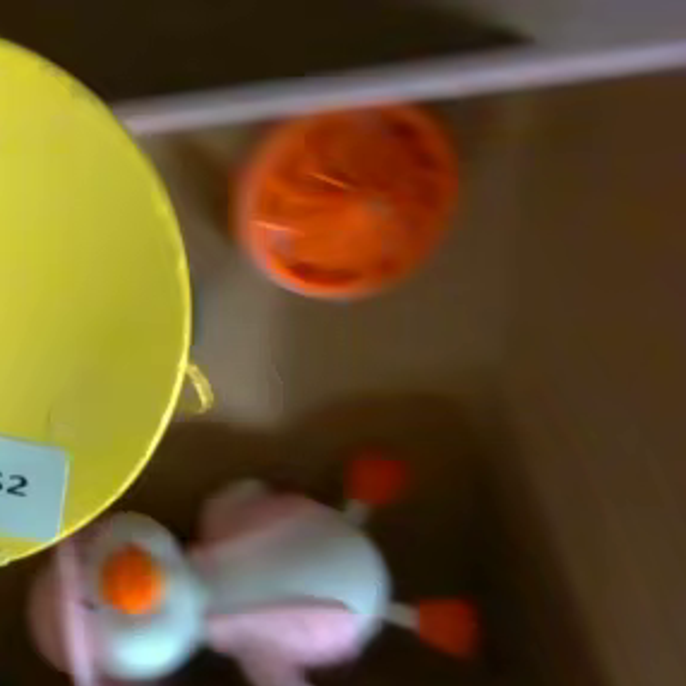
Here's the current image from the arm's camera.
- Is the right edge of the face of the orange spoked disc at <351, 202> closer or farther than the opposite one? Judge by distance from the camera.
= farther
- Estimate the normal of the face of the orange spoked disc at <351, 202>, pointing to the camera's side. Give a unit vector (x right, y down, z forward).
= x=0.39, y=0.24, z=-0.89
